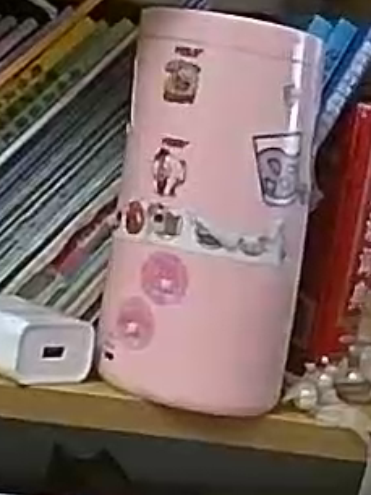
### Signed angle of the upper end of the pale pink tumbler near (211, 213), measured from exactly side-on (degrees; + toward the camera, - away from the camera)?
2

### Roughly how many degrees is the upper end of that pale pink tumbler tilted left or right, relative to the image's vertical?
Right by 6°

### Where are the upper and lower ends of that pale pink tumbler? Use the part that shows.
(228, 14) and (184, 411)

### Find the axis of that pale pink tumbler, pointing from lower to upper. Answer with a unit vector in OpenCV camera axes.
[0.14, -0.99, -0.07]

